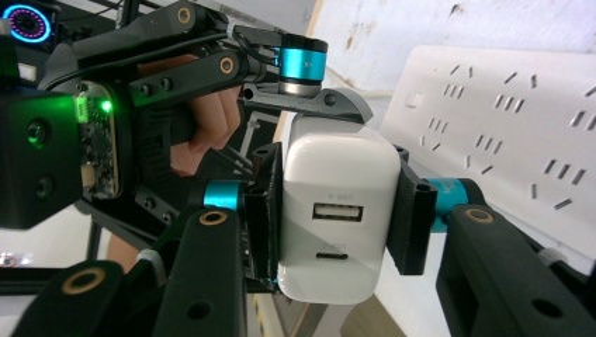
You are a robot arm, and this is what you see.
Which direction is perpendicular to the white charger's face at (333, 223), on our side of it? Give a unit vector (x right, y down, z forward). [0.01, 0.32, -0.95]
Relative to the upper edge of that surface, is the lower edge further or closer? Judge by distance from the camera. further
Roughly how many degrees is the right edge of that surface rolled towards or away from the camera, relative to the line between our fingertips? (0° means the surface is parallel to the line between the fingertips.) 0 degrees
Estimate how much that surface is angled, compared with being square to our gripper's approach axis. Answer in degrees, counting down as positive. 1
